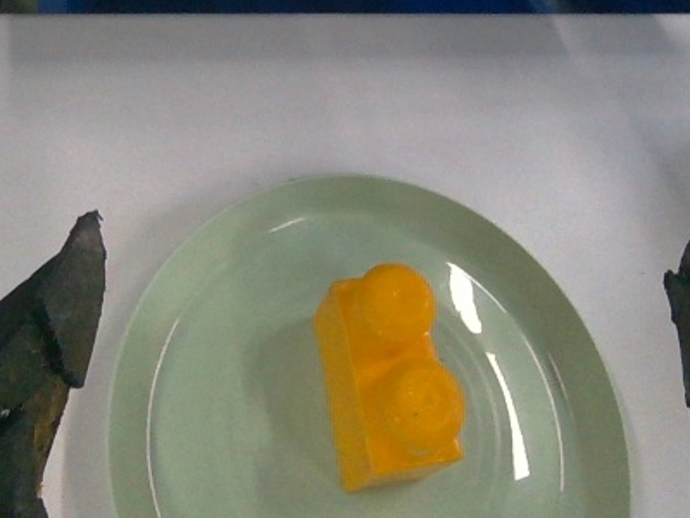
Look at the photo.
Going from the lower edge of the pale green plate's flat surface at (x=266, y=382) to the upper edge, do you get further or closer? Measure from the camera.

further

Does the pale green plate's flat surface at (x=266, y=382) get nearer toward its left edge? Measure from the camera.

yes

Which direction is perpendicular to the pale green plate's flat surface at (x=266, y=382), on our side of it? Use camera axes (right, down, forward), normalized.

[0.23, -0.40, -0.89]

